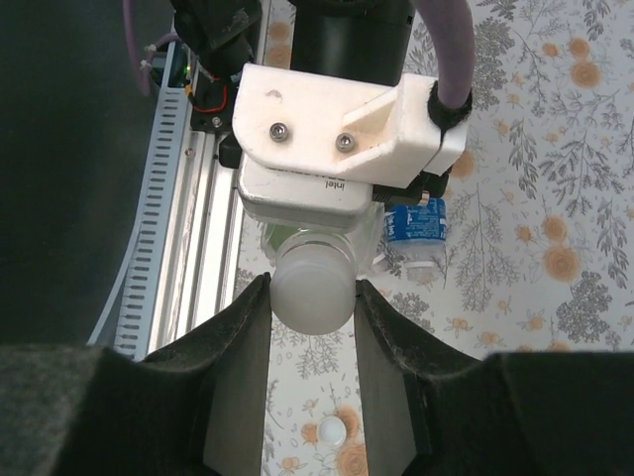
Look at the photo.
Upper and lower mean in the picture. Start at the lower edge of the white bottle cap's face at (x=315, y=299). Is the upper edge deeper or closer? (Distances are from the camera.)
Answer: closer
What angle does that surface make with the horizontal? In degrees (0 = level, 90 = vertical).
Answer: 33 degrees
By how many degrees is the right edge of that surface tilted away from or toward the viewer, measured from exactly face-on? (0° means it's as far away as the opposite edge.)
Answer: 3 degrees toward
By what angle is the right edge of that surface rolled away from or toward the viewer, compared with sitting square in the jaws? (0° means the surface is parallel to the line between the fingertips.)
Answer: 2 degrees toward
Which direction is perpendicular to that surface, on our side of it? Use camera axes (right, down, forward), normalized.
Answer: (-0.04, 0.34, -0.94)
